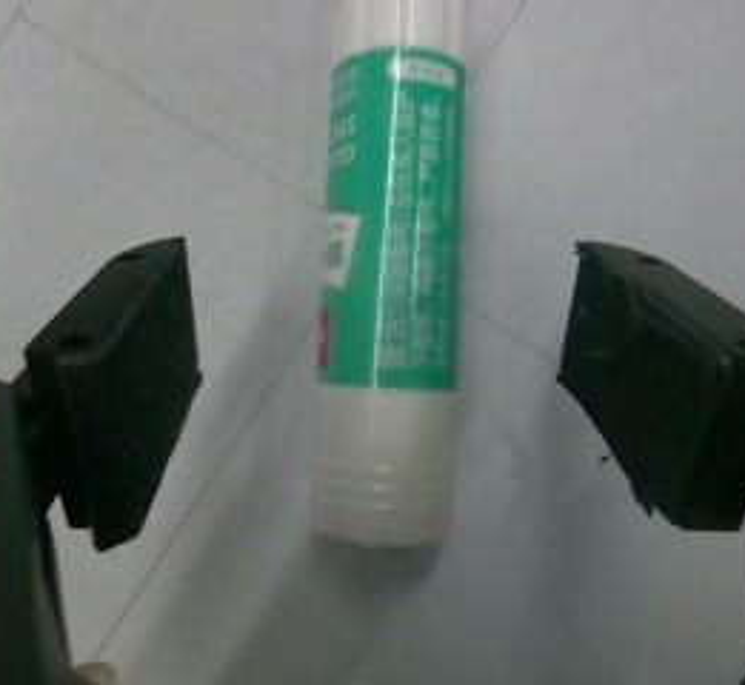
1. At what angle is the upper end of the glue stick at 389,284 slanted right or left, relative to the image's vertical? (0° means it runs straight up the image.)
3° right
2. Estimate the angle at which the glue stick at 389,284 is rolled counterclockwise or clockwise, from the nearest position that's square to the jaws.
3° clockwise
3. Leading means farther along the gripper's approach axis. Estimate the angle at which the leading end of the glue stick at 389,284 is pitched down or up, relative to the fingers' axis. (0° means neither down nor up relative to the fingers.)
73° up
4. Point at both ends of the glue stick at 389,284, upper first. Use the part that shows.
401,1 and 376,547
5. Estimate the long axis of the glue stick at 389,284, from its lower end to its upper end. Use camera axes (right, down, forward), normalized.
x=0.05, y=-1.00, z=-0.01
